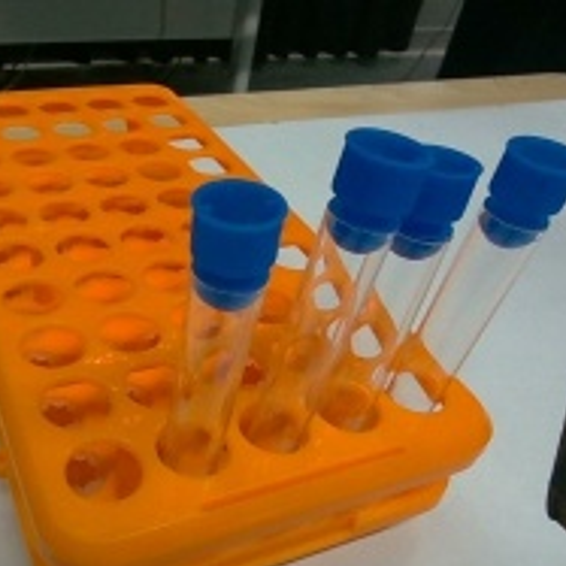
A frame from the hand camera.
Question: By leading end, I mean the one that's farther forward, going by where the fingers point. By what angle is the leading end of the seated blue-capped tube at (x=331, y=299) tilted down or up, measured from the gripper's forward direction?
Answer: Down by 60°

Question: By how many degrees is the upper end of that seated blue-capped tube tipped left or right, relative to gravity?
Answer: Right by 2°

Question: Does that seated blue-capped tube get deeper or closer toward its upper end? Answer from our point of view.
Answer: Closer

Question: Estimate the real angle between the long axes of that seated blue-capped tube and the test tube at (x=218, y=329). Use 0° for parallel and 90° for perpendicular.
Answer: 2°

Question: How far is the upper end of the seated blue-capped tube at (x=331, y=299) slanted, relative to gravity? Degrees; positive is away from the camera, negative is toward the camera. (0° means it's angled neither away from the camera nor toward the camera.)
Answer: -4

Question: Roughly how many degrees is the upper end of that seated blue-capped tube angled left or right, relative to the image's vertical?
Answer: Right by 21°

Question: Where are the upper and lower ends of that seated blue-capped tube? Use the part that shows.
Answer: (x=396, y=134) and (x=271, y=450)

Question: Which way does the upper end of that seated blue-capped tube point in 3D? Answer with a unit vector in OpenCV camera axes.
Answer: (0.23, -0.75, -0.62)

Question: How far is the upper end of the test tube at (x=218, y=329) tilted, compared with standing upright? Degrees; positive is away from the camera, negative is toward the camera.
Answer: -6

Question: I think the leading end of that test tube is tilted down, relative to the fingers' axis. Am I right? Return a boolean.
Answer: True

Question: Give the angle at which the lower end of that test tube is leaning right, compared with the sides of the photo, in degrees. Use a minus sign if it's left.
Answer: -12

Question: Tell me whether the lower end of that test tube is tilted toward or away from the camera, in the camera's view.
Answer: Away

